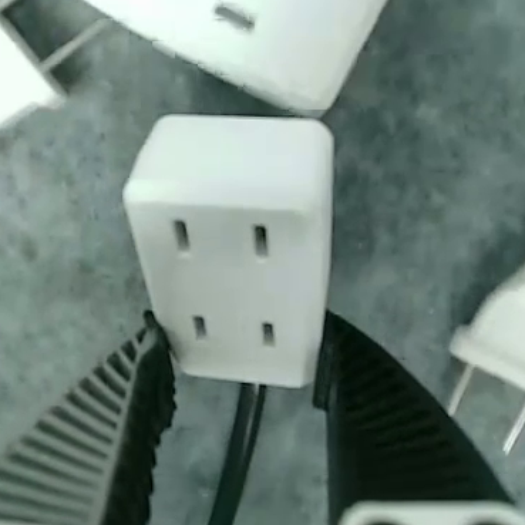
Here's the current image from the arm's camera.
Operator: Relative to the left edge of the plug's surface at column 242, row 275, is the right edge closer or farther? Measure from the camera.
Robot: closer
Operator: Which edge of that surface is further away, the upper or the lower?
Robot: lower
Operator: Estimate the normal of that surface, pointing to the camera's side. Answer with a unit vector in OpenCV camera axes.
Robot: [-0.14, 0.68, -0.72]
